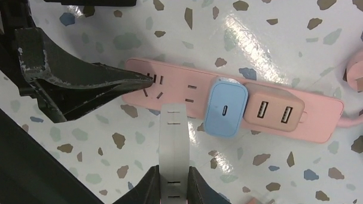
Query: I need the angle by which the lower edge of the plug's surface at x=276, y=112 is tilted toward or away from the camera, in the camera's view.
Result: Away from the camera by 14°
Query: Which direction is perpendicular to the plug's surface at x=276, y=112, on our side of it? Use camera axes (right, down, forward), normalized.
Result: (-0.09, 0.19, -0.98)
